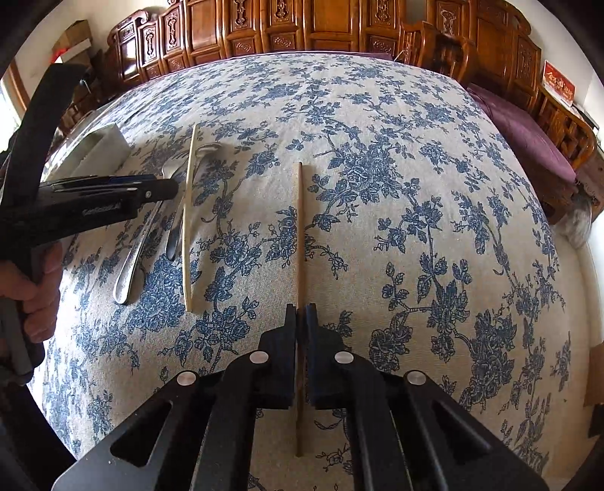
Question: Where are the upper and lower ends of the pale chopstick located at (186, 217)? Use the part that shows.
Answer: (197, 123) and (188, 311)

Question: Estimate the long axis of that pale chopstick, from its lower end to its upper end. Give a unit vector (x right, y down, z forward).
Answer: (-0.26, -0.83, 0.49)

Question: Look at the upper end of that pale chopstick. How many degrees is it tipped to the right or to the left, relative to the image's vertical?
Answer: 3 degrees to the right

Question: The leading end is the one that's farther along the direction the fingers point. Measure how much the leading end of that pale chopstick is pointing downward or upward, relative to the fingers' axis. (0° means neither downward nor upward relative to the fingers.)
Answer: 47 degrees upward

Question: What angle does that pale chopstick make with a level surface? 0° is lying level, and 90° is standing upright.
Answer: 1 degree

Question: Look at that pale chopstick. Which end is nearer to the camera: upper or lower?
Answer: the lower end

